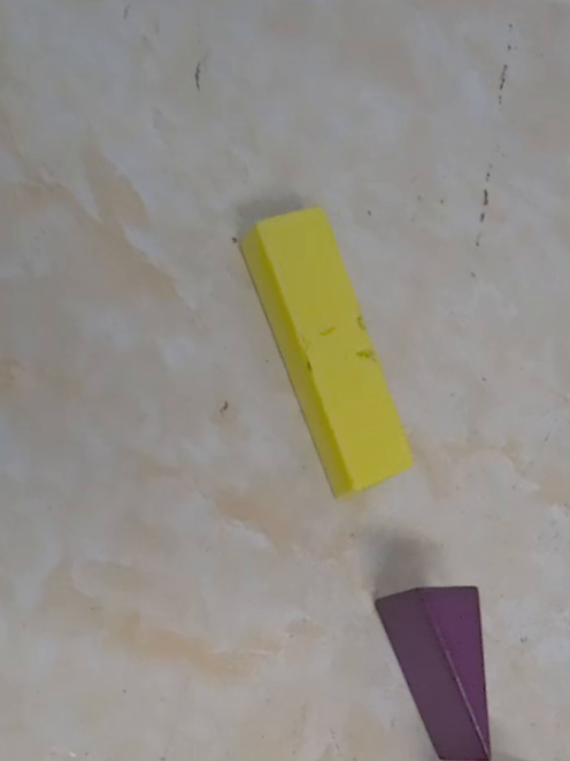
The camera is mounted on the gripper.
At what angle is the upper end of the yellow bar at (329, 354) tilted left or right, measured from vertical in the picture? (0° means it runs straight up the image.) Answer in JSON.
{"direction": "left", "degrees": 19}

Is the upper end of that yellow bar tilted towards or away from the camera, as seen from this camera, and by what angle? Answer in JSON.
{"direction": "away", "degrees": 11}

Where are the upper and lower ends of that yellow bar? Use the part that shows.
(279, 210) and (373, 484)

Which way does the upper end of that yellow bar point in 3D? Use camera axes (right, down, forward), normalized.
x=-0.37, y=-0.91, z=0.19

